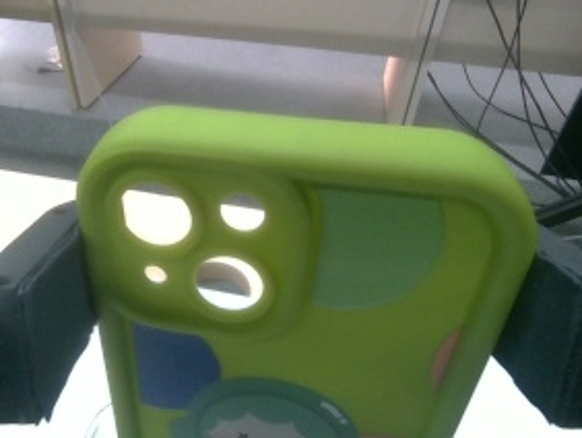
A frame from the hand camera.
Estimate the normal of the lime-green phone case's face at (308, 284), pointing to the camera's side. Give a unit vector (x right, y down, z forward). [-0.02, 0.43, -0.90]
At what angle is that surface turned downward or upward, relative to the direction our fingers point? down by 4 deg
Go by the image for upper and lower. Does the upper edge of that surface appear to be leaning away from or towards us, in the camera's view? towards
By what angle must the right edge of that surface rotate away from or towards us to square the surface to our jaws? turn it away from us by 8 deg
